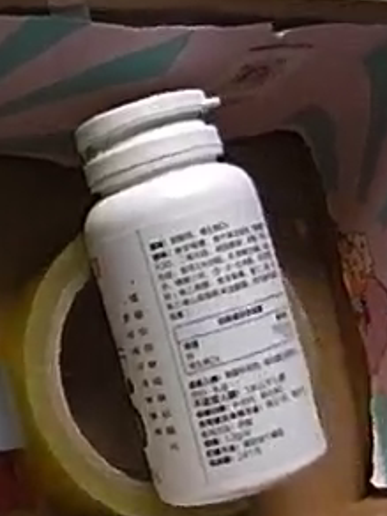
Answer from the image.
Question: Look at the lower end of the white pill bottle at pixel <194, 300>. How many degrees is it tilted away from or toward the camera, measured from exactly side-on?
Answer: 2° toward

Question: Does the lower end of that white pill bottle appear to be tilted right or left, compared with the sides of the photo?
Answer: right

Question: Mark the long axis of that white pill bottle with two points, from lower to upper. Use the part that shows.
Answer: <249, 500> and <130, 102>

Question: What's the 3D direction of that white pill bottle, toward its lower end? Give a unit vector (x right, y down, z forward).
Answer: (0.30, 0.95, -0.07)

